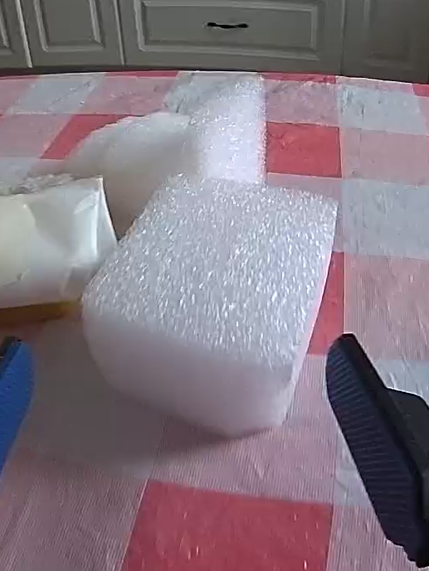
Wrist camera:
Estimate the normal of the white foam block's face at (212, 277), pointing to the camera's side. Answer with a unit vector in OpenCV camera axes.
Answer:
(-0.02, -0.66, -0.75)
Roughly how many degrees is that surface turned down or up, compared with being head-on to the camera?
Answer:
42° up
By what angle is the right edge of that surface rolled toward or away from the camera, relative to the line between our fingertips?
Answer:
4° toward the camera
